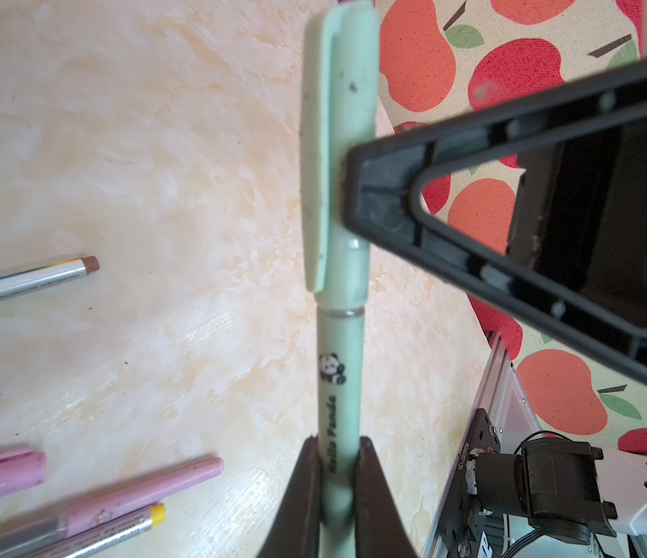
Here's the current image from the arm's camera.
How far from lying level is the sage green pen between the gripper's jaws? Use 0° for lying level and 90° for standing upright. 26°
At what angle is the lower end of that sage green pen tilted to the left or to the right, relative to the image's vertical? 1° to the right
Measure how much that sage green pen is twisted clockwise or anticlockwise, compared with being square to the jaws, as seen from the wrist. 1° anticlockwise
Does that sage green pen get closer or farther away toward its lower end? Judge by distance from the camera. farther away
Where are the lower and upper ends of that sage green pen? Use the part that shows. (340, 557) and (328, 0)
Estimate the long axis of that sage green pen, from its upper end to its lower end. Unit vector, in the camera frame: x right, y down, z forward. x=0.03, y=0.97, z=0.26
